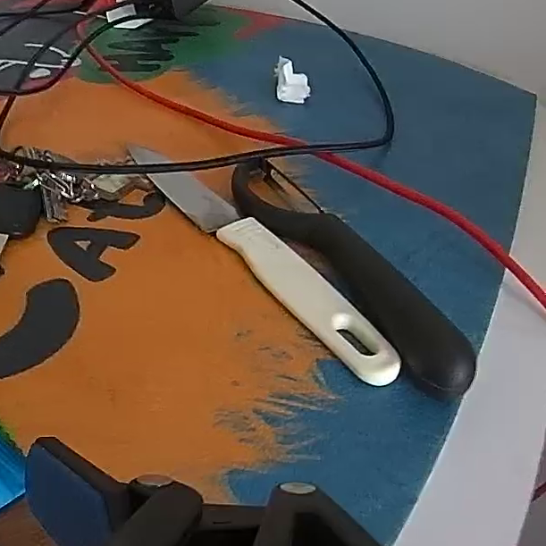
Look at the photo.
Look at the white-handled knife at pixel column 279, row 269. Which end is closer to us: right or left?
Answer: Right
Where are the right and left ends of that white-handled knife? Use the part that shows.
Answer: column 394, row 380 and column 154, row 166
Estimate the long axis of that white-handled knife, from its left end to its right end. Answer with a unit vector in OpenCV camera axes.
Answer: x=0.60, y=0.50, z=-0.62
